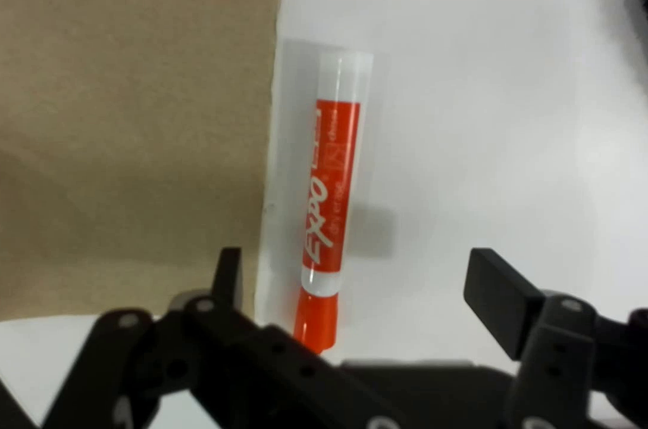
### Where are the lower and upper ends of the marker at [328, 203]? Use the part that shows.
[314, 352] and [343, 50]

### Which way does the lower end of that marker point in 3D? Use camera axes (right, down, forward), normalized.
x=-0.09, y=0.95, z=0.28

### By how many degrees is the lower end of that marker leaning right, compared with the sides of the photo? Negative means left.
-6

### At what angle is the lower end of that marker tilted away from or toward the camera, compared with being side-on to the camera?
away by 17°

